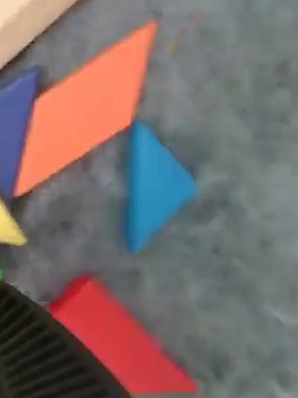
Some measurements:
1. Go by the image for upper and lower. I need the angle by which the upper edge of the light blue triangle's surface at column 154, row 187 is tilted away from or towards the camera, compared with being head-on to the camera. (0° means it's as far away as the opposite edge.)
Towards by 13 deg.
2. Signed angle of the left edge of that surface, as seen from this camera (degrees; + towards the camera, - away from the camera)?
26
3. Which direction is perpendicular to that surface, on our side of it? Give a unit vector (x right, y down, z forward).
(0.42, 0.23, -0.88)
